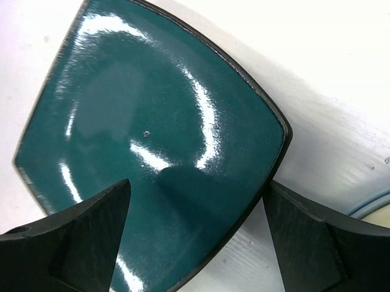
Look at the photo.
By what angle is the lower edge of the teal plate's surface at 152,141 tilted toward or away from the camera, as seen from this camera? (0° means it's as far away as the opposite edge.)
away by 2°
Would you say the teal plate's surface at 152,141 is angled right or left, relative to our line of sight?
left
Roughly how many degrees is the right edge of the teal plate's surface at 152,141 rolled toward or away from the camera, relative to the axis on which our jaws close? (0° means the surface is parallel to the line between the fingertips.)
toward by 20°
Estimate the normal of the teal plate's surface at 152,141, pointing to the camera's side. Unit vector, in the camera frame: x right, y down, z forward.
[-0.35, 0.05, -0.94]
